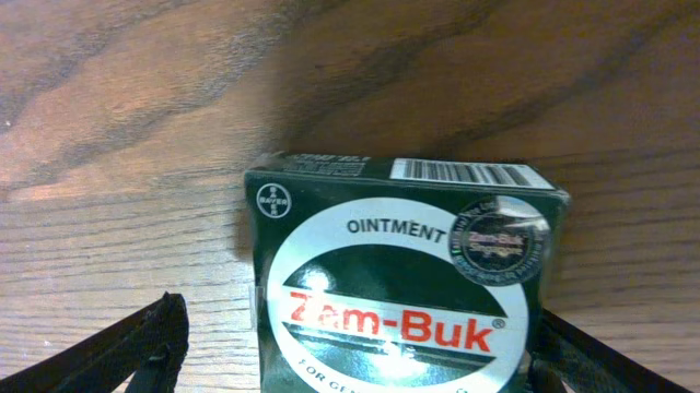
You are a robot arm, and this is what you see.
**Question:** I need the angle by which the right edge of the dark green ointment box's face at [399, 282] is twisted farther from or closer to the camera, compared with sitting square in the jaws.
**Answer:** closer by 12 deg

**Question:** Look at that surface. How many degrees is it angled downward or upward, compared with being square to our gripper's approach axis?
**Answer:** up by 12 deg

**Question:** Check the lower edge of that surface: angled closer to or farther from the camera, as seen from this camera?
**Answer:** farther

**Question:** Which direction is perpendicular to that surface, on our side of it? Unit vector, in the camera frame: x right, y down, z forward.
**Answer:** (-0.20, 0.21, -0.96)

